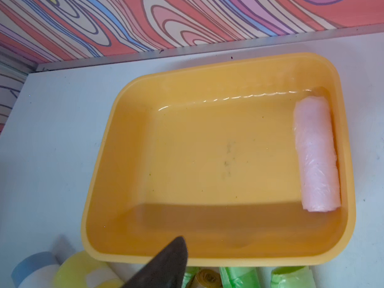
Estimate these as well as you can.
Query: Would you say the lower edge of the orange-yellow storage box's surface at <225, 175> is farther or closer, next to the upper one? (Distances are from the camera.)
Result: Closer.
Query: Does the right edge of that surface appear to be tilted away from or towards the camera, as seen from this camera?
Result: Towards the camera.
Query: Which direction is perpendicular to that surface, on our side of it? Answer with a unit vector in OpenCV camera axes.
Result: [-0.54, -0.28, -0.80]
